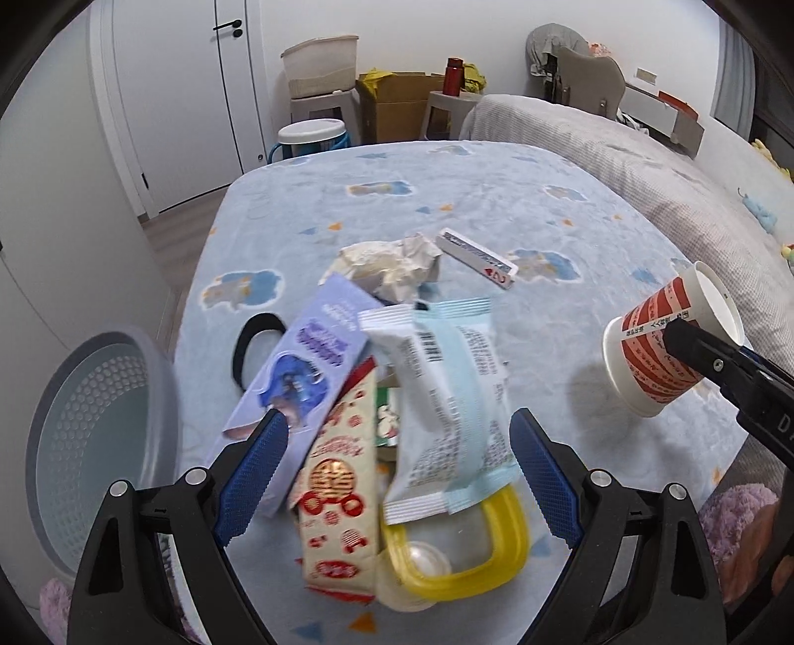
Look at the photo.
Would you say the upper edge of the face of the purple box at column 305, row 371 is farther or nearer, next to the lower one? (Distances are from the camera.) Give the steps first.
Normal (right, down, forward): [0.51, -0.39, -0.77]
Result: farther
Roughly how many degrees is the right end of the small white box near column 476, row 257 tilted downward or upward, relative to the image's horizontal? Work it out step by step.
Ends: right column 514, row 281; left column 437, row 235
Result: 31 degrees down
